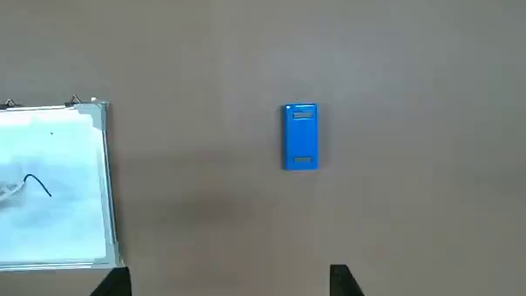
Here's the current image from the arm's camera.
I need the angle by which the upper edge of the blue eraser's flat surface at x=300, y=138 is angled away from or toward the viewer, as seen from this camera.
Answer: 4 degrees toward.
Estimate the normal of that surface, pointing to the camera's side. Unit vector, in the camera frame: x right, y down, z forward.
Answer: (0.02, 0.10, -0.99)
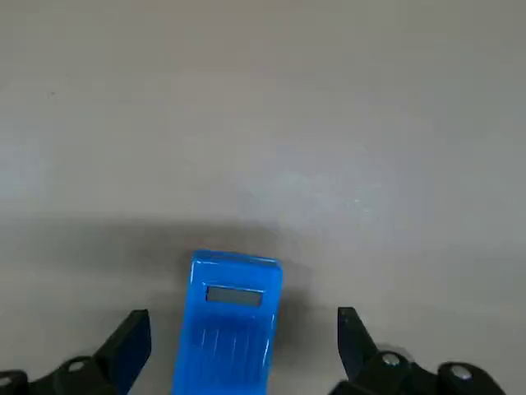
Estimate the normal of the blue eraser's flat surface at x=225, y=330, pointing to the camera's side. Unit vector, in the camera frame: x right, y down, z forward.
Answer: (0.05, -0.07, -1.00)
